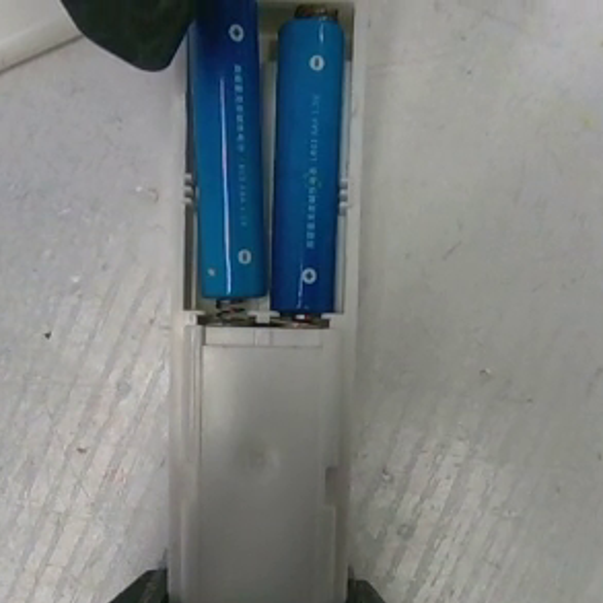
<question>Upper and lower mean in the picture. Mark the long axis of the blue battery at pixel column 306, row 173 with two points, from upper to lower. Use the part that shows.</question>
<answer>column 315, row 13 and column 298, row 316</answer>
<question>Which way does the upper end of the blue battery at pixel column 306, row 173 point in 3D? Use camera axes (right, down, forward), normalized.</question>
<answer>(0.05, -0.99, 0.14)</answer>
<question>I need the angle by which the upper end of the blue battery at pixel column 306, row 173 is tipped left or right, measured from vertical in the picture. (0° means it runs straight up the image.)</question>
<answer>right by 3°</answer>
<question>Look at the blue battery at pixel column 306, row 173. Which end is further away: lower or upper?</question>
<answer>upper</answer>
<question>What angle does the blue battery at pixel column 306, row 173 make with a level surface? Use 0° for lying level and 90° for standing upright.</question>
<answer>2°</answer>
